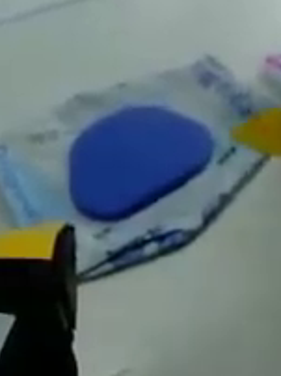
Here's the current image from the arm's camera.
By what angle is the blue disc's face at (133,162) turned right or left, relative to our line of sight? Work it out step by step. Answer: Normal (right, down, forward): x=0.06, y=-0.50, z=-0.86
Result: 3 degrees right
